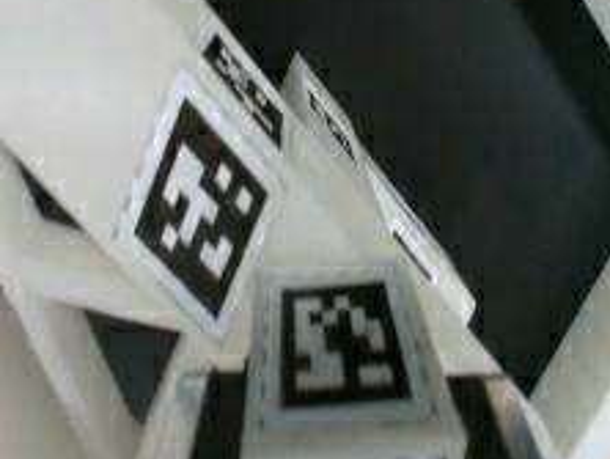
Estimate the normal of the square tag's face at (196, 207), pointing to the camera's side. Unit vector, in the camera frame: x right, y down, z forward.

[0.06, 0.36, -0.93]

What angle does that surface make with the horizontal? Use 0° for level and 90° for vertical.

1°

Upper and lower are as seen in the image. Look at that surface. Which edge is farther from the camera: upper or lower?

Lower

